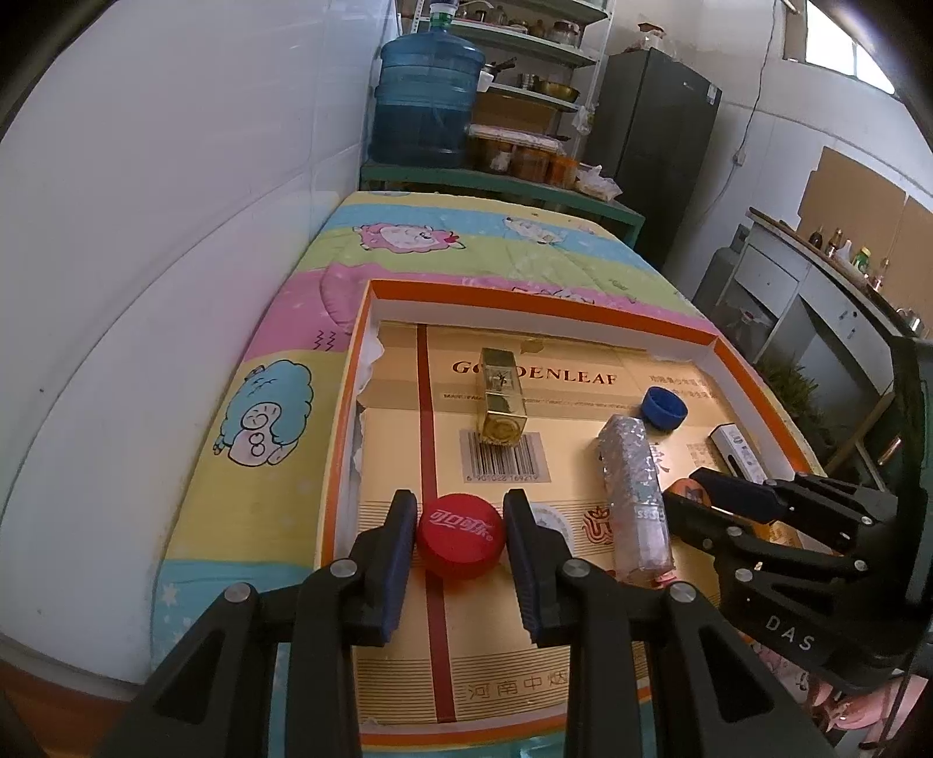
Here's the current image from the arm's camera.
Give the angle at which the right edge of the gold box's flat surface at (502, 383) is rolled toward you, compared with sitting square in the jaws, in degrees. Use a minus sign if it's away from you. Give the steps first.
Normal (right, down, forward): x=0.16, y=-0.83, z=-0.54
Line between the fingertips: x=1.00, y=0.01, z=0.03
Result: -8

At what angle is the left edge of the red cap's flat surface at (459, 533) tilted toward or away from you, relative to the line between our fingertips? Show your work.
Normal (right, down, forward): x=0.11, y=-0.79, z=-0.61
Line between the fingertips: x=1.00, y=0.01, z=0.03
Result: 5° toward me.

